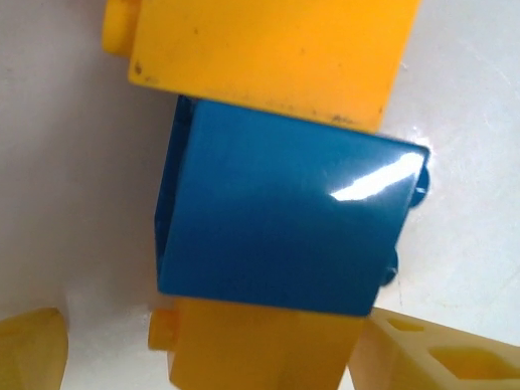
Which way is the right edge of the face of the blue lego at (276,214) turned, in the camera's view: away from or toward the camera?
away
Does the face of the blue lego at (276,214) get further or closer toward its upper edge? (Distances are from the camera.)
closer
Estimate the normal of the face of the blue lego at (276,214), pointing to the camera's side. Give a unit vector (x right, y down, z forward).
x=0.25, y=0.30, z=-0.92
